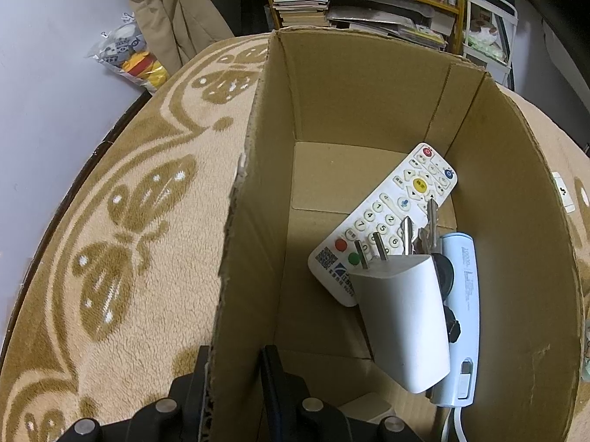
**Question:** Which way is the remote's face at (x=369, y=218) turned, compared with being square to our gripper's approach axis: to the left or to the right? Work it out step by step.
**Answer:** Normal (right, down, forward): (0.03, -0.37, -0.93)
Fingers: (-0.22, -0.03, 0.97)
Result: To the left.

